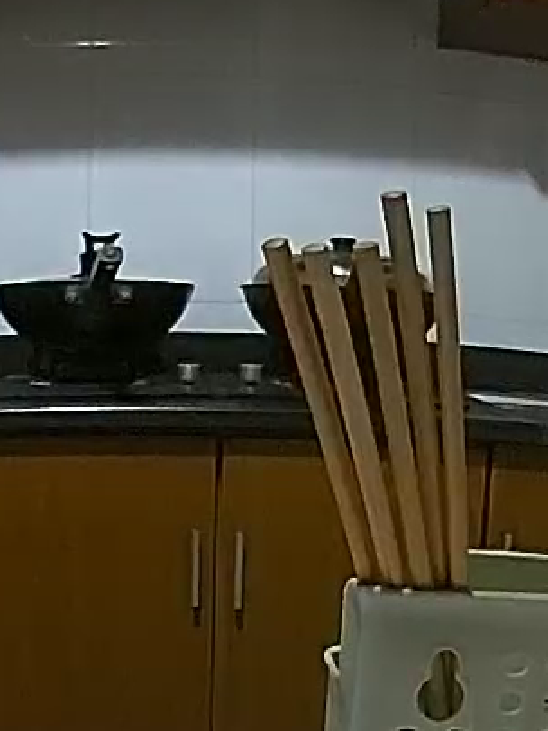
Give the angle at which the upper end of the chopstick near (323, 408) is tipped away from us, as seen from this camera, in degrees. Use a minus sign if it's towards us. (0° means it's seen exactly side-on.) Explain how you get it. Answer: Ends: upper (274, 238); lower (369, 581)
Axis, lower to upper (right, down, forward): [-0.25, -0.87, -0.42]
Result: -28
